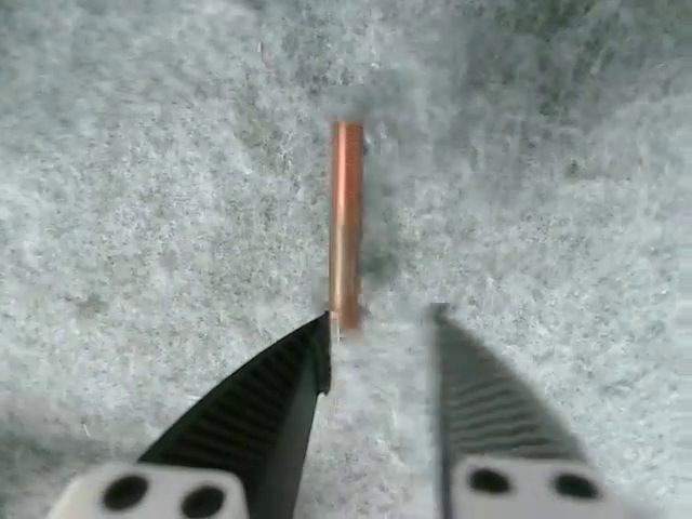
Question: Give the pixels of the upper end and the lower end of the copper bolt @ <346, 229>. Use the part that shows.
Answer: <347, 121> and <344, 333>

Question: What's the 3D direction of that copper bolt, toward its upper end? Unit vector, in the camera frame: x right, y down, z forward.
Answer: [0.01, -0.90, -0.44]

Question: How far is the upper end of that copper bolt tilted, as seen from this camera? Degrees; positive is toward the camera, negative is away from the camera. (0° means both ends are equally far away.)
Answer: 23

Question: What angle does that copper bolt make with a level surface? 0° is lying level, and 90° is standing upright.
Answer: 3 deg

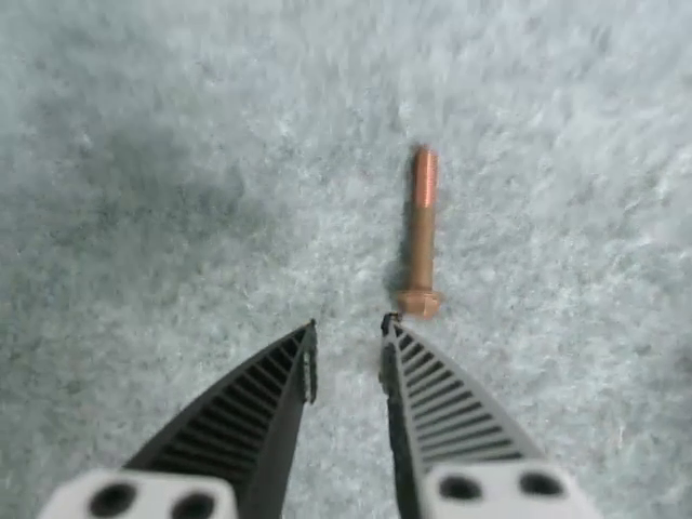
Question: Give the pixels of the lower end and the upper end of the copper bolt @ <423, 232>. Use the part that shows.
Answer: <418, 317> and <427, 146>

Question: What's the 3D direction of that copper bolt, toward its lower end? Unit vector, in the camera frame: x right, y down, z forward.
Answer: [-0.09, 0.97, -0.23]

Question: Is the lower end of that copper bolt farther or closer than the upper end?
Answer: closer

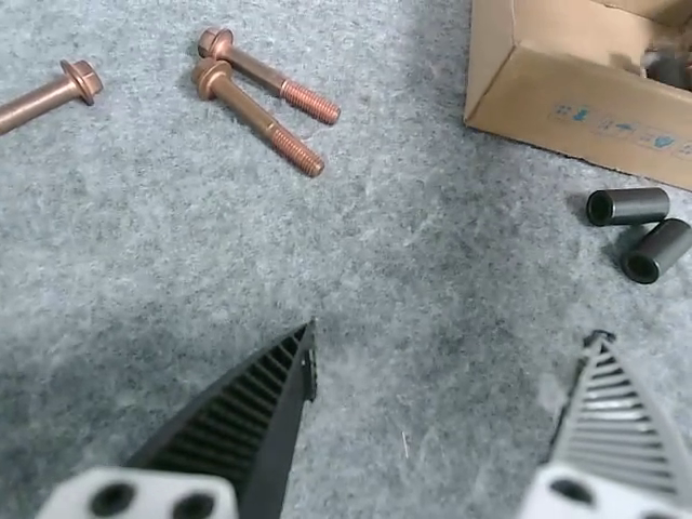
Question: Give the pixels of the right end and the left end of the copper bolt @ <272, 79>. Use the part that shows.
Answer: <336, 120> and <201, 34>

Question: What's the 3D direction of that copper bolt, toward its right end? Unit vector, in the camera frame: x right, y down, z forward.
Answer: [0.85, 0.53, 0.01]

